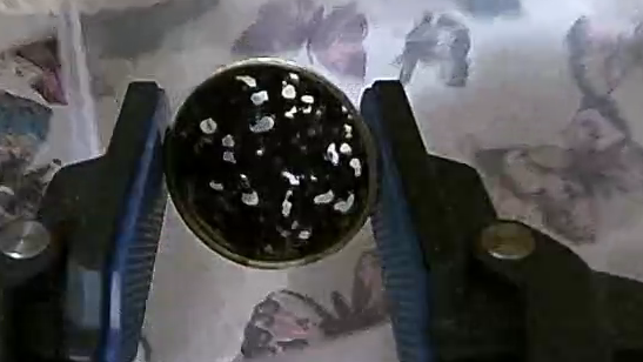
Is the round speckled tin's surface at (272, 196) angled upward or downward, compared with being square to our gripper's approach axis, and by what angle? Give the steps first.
Normal (right, down, forward): [0.00, 0.22, -0.98]
Fingers: [-0.08, -0.59, 0.81]
Result: 23° up

